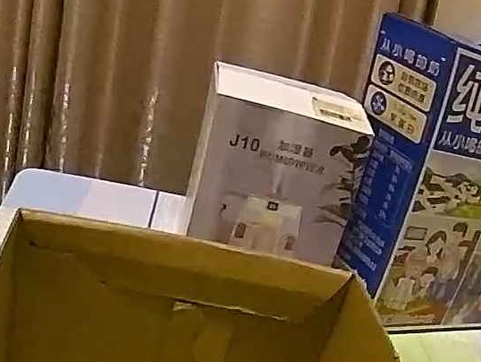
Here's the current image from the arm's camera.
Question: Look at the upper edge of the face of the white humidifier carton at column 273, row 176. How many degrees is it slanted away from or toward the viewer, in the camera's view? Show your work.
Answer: Normal (right, down, forward): x=0.03, y=0.35, z=-0.93
Result: 20 deg toward

